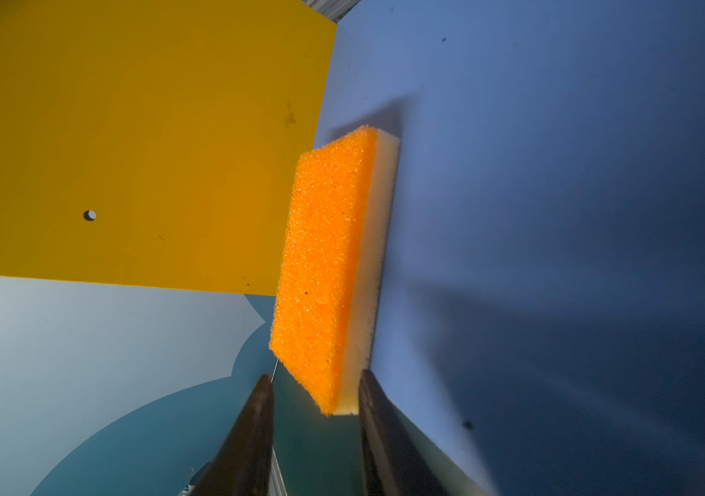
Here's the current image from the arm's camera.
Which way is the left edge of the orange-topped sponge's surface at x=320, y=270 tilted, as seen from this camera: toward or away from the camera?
Away
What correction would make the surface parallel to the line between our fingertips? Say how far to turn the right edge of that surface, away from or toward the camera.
Turn it 59 deg away from the camera
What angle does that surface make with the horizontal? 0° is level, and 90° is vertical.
2 deg
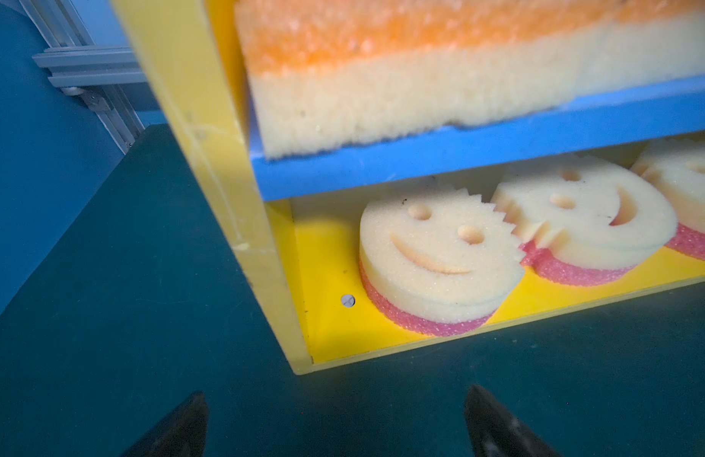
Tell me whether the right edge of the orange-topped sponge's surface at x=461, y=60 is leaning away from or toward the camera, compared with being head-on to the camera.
Away
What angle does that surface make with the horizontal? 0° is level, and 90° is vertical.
80 deg
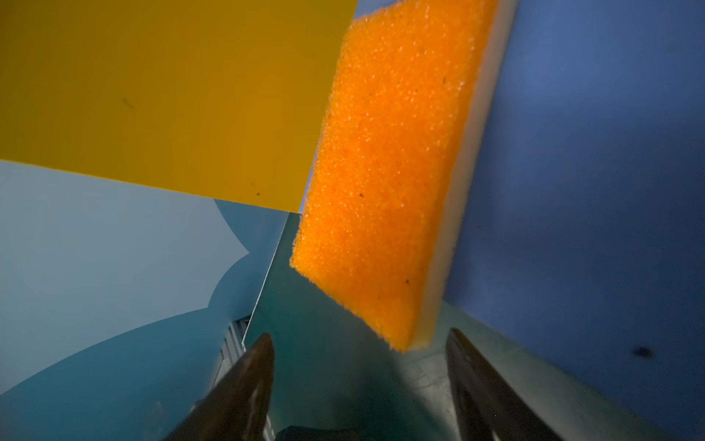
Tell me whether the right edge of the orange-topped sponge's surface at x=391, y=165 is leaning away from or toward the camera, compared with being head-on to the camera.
Toward
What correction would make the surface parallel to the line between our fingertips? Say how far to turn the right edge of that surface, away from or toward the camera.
Turn it 43 deg away from the camera
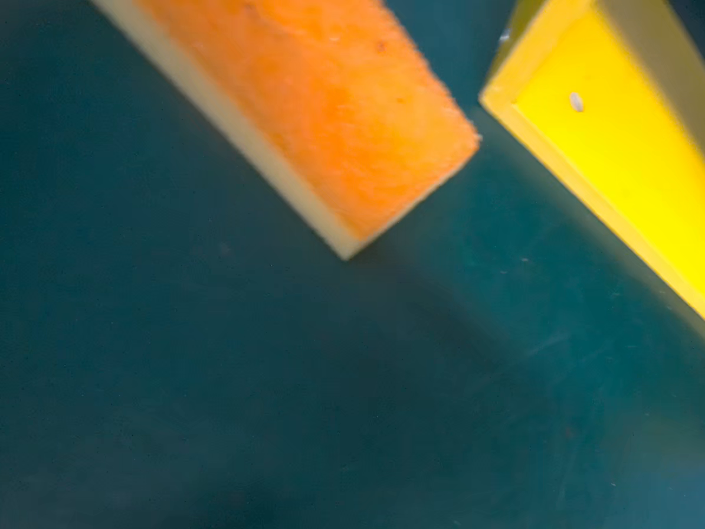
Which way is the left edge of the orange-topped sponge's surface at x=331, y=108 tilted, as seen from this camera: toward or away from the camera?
Toward
